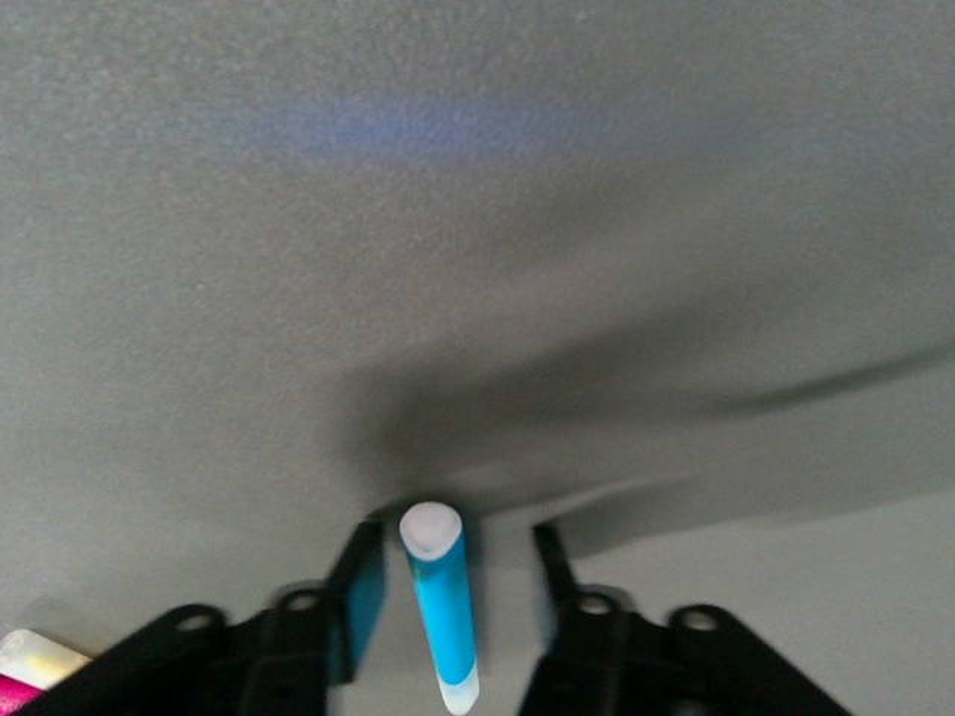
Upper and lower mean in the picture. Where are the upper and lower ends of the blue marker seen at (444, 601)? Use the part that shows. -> (426, 502) and (465, 713)
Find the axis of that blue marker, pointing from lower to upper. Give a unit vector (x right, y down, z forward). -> [-0.04, -0.73, -0.68]
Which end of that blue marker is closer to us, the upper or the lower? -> upper
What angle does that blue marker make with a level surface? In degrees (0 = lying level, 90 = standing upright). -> 0°
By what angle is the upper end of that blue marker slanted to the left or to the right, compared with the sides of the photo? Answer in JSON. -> {"direction": "left", "degrees": 10}
